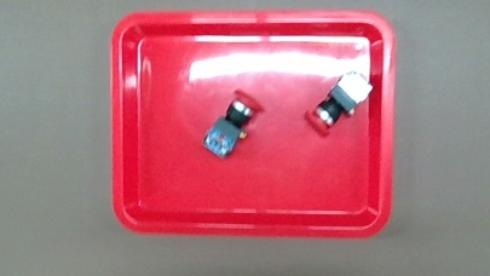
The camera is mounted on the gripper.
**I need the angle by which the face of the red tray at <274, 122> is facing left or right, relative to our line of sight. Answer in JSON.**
{"direction": "left", "degrees": 2}

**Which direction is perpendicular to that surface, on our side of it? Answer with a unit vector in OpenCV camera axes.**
(-0.09, 0.02, -1.00)

